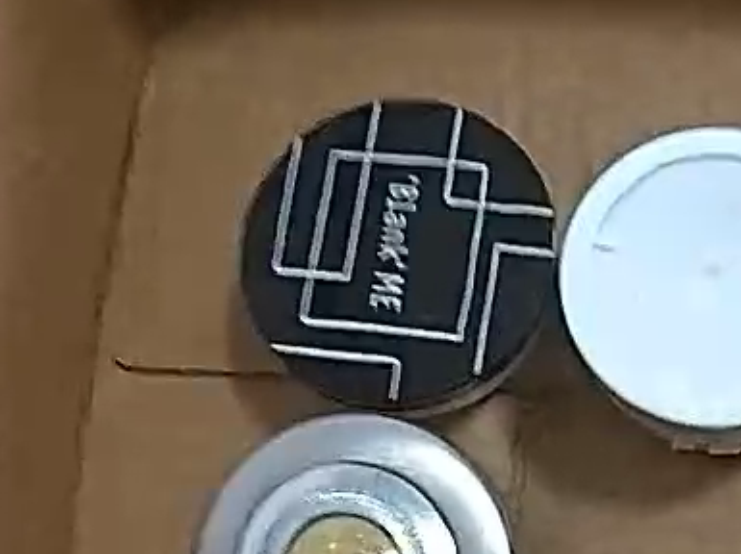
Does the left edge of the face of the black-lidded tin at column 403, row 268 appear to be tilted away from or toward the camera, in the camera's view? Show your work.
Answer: Normal (right, down, forward): (-0.18, -0.27, -0.94)
Result: Away
